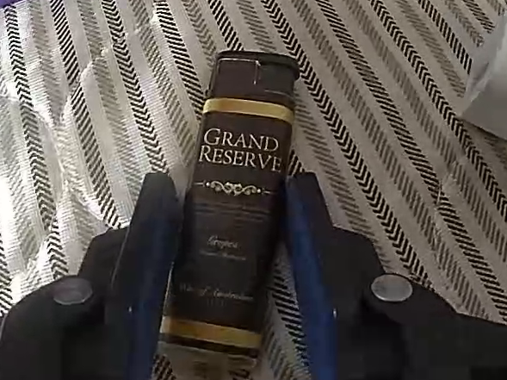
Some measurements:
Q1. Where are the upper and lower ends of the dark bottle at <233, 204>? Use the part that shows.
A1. <255, 51> and <210, 356>

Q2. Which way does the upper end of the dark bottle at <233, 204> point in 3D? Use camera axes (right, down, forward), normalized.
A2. (0.12, -0.95, 0.28)

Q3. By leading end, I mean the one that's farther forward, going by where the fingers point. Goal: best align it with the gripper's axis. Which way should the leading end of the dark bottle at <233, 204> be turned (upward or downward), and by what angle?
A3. turn it 44° down

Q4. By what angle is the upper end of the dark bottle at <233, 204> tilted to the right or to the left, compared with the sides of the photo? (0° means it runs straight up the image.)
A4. 8° right

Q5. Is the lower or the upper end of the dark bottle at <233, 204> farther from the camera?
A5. upper

